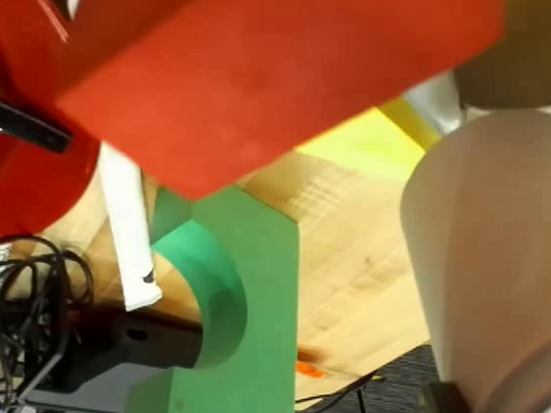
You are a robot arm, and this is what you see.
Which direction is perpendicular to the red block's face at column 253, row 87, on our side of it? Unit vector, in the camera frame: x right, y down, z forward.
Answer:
x=-0.07, y=0.80, z=-0.60
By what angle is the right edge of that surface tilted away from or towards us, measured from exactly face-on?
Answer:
towards by 7°
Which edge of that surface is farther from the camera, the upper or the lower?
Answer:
lower
